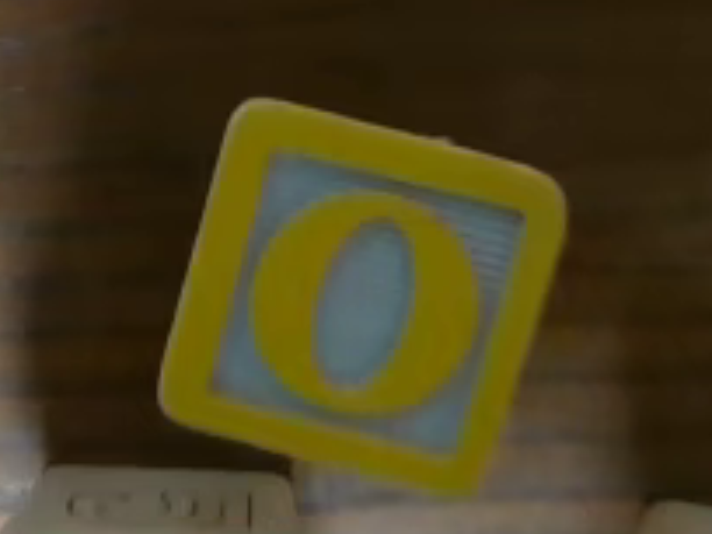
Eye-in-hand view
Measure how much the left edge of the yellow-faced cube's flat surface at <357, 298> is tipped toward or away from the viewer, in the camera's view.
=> Toward by 5°
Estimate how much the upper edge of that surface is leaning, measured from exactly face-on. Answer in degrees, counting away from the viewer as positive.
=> -5
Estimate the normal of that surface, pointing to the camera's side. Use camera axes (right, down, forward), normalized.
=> x=0.08, y=0.06, z=-0.99
